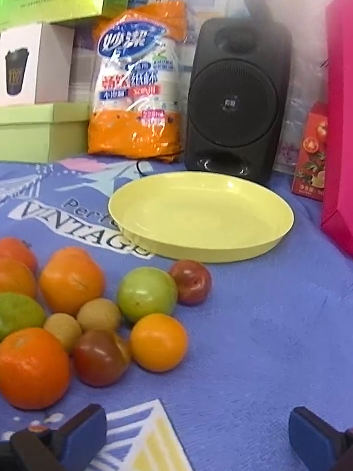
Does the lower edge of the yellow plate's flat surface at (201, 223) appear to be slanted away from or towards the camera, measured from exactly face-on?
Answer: towards the camera
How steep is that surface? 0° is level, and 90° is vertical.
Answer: 1 degree
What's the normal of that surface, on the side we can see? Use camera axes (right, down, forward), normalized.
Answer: (0.06, -0.88, -0.47)
